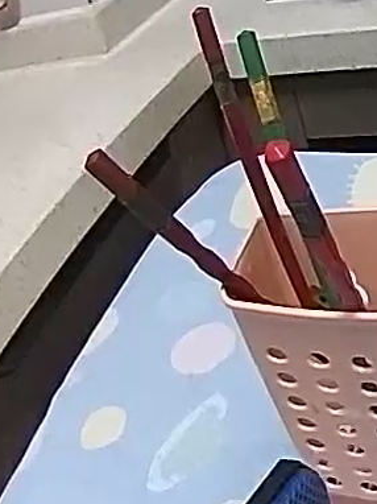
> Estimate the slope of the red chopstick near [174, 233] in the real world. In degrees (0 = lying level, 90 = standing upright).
65°
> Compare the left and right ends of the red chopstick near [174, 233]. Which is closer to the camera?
Left
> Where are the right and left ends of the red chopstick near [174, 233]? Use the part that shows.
[263, 308] and [89, 154]
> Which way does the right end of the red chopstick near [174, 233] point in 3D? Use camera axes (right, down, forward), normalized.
(0.68, 0.54, 0.50)
